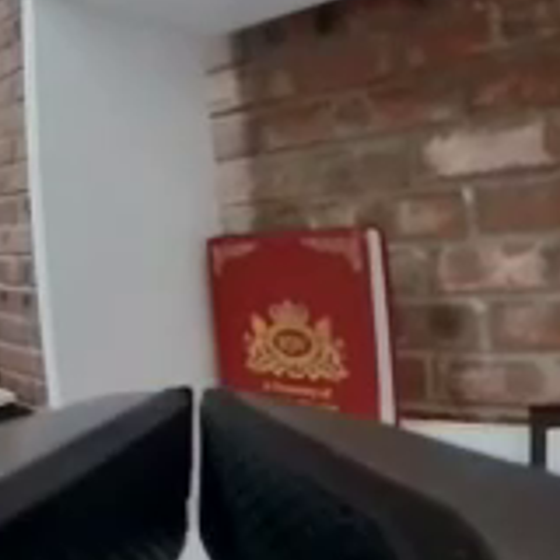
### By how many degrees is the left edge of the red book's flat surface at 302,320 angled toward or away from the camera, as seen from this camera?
29° away

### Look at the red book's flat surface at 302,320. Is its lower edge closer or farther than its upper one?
farther

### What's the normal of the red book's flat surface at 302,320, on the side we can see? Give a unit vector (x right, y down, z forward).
(-0.51, 0.18, -0.84)

